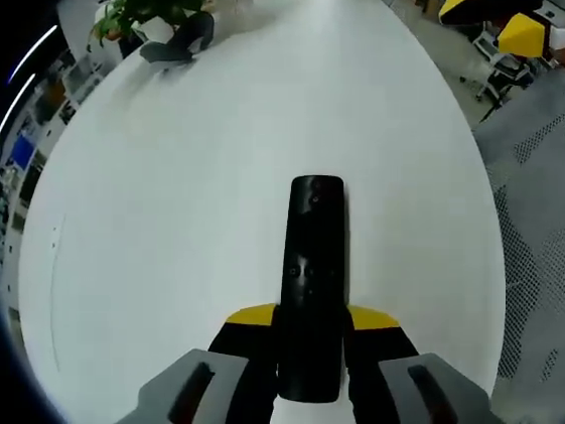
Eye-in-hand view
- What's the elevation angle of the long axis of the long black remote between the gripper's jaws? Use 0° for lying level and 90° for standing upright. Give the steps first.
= Ends: upper column 316, row 175; lower column 310, row 402
Axis, lower to upper (right, down, forward): (0.09, -0.92, 0.38)
Up: (-0.16, -0.39, -0.91)
Result: 0 deg
